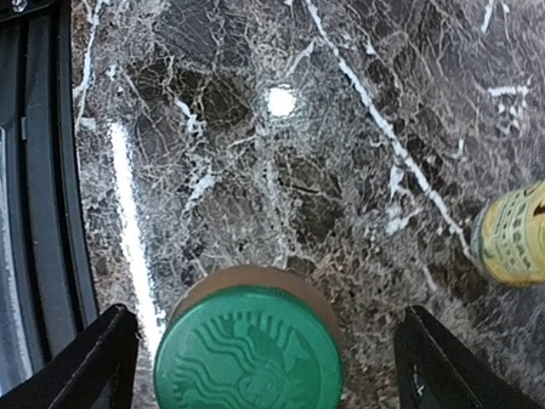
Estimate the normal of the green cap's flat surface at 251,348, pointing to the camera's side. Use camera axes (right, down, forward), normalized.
(0.01, -0.04, -1.00)
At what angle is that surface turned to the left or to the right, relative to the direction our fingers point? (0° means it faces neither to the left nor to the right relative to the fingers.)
0°.
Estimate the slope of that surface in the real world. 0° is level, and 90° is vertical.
8°.
